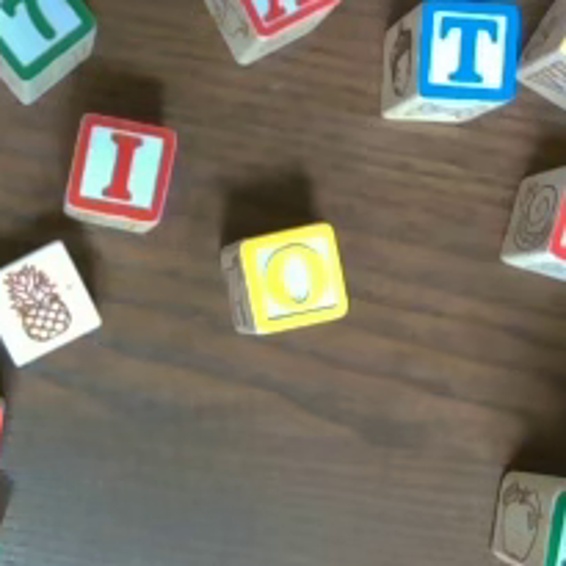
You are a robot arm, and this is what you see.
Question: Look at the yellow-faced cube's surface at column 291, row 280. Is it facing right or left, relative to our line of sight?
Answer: right

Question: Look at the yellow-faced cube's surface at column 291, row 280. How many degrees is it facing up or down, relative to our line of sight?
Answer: up by 1 deg

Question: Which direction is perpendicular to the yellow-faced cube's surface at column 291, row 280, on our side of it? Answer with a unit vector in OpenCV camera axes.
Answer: x=0.27, y=-0.01, z=-0.96

